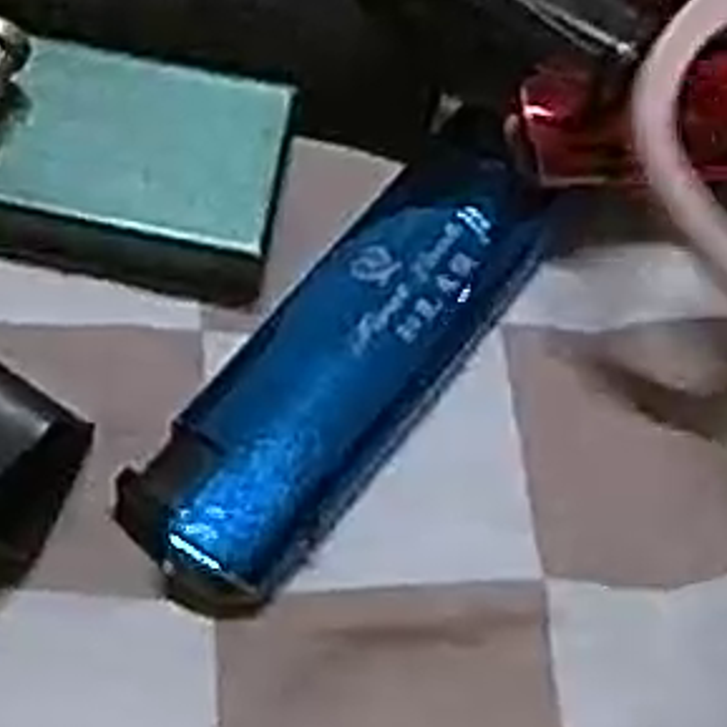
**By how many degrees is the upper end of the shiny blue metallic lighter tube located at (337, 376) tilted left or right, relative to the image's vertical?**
39 degrees right.

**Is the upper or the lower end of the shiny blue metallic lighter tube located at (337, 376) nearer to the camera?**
Lower.

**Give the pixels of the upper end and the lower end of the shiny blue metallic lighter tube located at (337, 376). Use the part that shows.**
(509, 162) and (161, 586)

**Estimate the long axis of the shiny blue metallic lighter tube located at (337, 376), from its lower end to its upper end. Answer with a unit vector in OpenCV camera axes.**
(0.54, -0.68, 0.50)

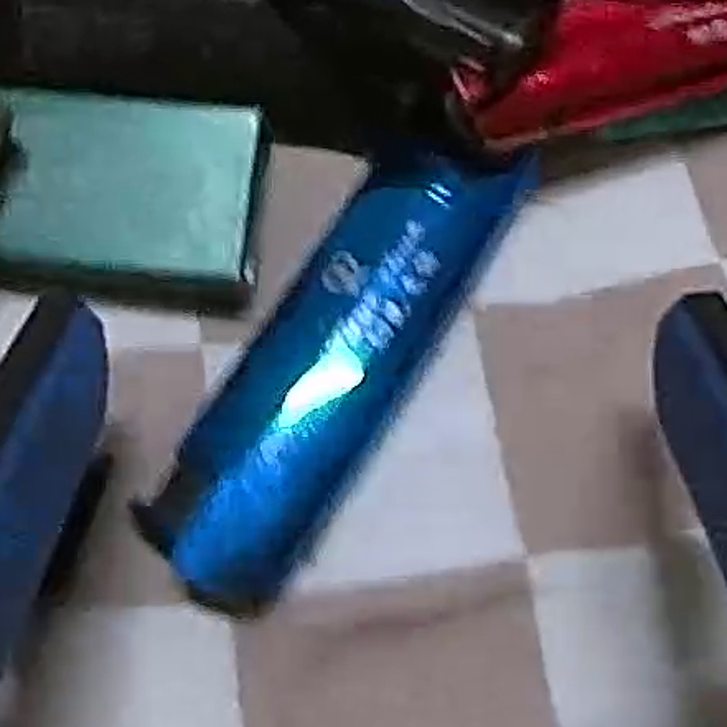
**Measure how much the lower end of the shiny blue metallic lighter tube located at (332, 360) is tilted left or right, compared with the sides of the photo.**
34 degrees left.

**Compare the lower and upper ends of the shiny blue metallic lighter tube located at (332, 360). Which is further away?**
Upper.

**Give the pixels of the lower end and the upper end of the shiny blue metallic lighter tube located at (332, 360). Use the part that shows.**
(176, 585) and (483, 128)

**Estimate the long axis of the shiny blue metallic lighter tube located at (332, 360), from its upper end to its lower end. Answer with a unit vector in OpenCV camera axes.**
(-0.52, 0.81, -0.28)

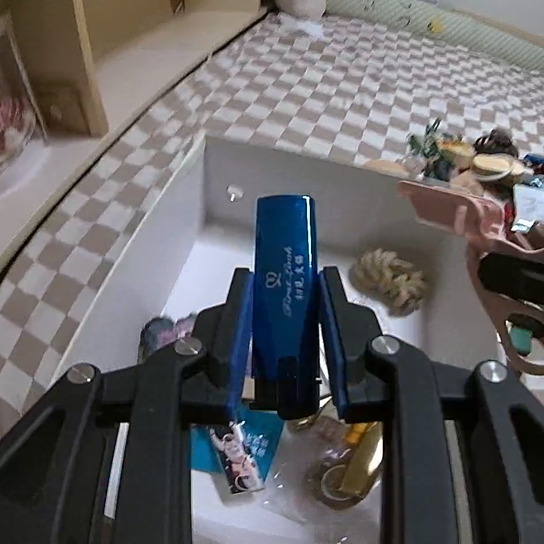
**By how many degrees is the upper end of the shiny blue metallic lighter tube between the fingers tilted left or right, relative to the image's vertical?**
1 degree right.

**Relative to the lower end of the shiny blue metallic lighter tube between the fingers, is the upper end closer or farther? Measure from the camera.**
Farther.

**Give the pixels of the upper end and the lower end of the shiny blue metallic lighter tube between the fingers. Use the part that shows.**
(286, 195) and (283, 418)

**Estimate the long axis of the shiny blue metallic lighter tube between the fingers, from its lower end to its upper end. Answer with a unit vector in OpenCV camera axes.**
(0.02, -0.97, 0.25)

